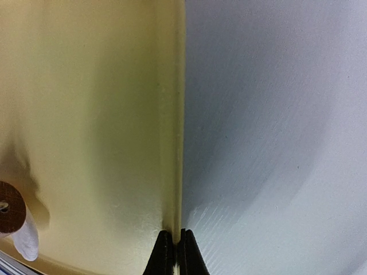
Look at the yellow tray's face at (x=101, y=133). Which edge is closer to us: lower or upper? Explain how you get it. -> Normal (right, down, forward): x=-0.04, y=0.31, z=-0.95
Result: Upper
